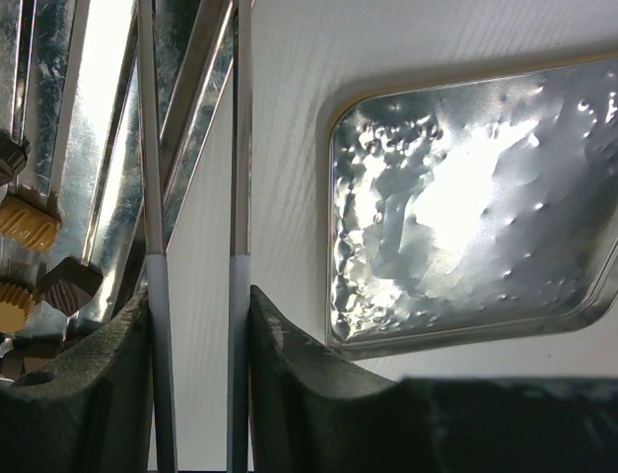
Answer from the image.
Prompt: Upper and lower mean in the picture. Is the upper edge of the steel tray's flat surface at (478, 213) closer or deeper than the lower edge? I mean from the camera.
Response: Closer.

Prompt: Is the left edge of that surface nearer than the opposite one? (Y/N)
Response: Y

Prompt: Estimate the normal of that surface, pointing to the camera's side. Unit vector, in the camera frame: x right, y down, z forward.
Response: x=0.23, y=0.56, z=-0.80

